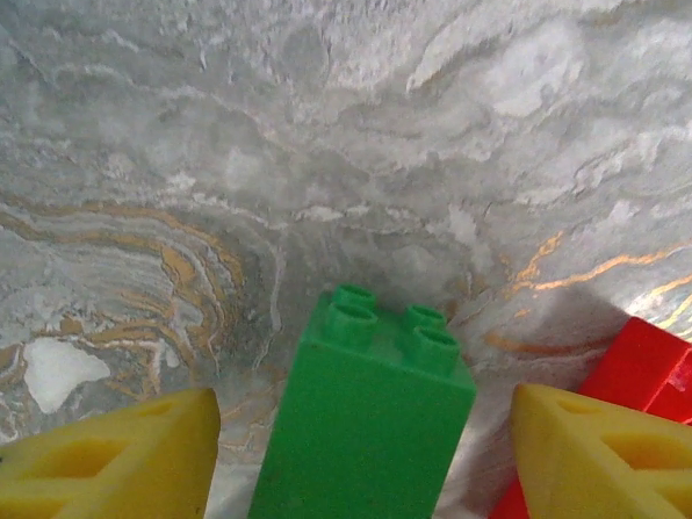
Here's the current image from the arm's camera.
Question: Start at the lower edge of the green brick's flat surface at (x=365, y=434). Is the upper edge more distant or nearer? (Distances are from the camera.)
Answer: nearer

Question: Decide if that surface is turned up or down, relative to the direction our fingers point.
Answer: up

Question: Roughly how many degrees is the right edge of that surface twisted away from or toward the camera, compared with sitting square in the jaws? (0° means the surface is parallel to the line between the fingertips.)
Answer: 1 degree away

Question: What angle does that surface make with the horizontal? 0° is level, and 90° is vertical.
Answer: 2 degrees

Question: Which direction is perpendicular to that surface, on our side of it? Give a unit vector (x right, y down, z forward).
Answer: [-0.02, 0.16, -0.99]

